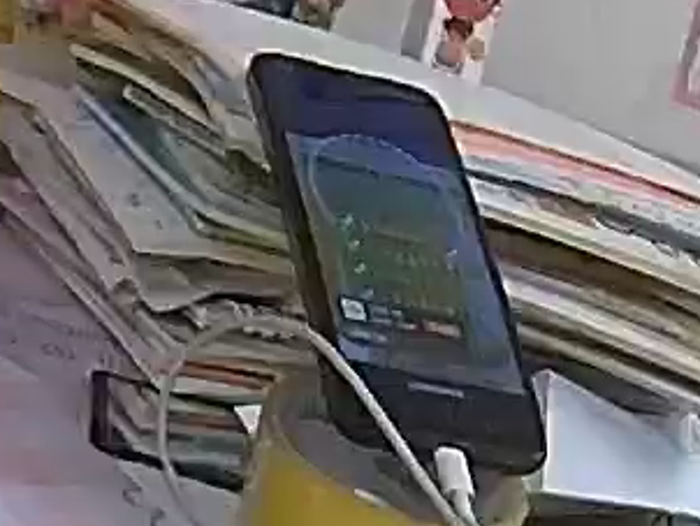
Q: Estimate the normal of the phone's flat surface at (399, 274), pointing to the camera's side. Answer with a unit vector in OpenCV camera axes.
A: (0.41, -0.64, -0.65)
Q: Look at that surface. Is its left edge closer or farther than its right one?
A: closer
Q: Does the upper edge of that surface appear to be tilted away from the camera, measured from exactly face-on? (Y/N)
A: Y
